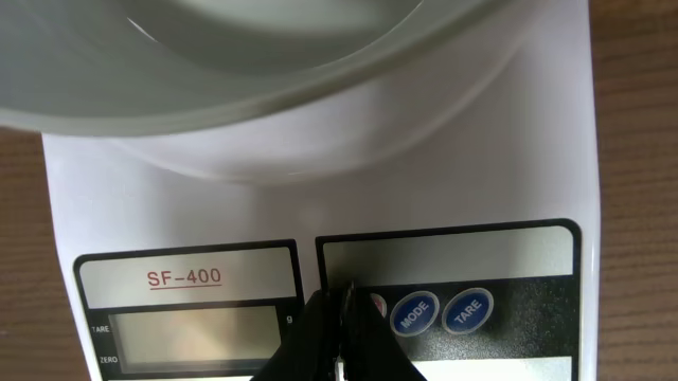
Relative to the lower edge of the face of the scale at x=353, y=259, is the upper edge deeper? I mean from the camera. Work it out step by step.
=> Normal (right, down, forward): x=-0.09, y=0.14, z=-0.99
Result: No.
